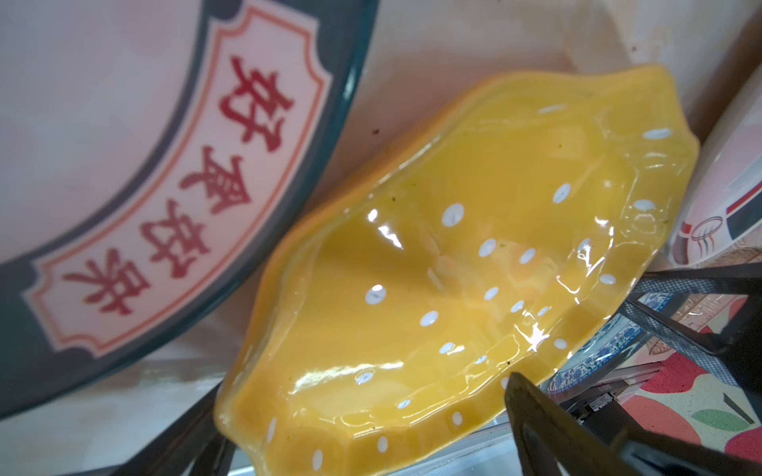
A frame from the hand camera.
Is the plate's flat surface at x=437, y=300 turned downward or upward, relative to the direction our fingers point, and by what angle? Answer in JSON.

{"direction": "down", "degrees": 7}

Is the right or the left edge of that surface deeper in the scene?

the right edge

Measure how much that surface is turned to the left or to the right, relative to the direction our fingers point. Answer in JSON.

{"direction": "right", "degrees": 20}

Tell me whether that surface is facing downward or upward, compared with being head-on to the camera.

down

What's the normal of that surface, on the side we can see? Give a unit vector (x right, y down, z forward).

[0.37, 0.53, -0.76]

